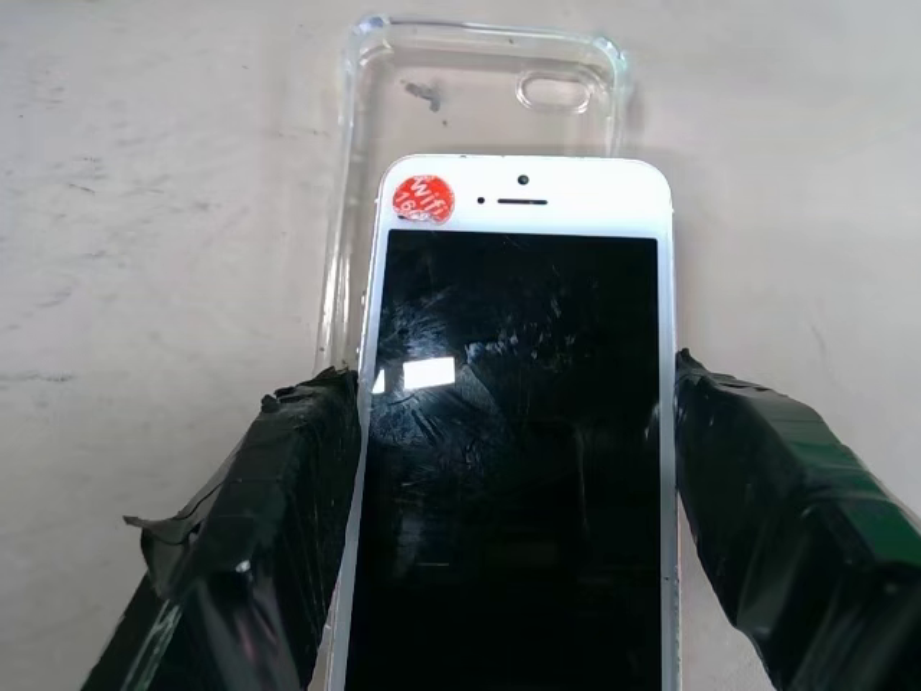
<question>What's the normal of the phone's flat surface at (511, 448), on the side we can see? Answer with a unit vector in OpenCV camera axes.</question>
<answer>[-0.02, -0.21, -0.98]</answer>
